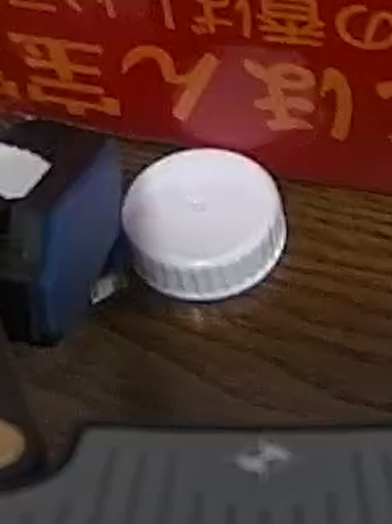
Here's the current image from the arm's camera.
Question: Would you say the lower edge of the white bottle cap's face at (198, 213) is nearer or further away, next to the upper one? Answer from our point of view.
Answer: Nearer

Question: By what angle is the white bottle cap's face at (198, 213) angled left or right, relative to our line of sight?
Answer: Left by 6 degrees

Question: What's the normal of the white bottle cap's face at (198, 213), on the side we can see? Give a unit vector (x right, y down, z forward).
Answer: (-0.09, -0.53, -0.85)

